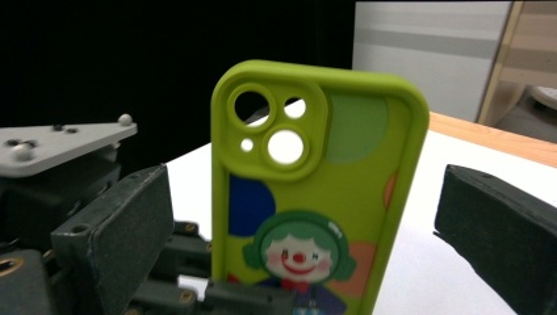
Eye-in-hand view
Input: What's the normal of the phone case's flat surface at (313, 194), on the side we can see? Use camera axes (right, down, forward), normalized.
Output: [-0.08, 0.37, -0.93]
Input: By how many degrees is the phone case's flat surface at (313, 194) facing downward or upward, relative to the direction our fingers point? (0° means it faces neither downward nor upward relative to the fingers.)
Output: 4 deg down
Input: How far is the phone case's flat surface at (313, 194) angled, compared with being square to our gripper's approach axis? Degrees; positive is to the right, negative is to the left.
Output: -5
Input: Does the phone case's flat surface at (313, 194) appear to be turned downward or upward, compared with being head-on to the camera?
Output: Down
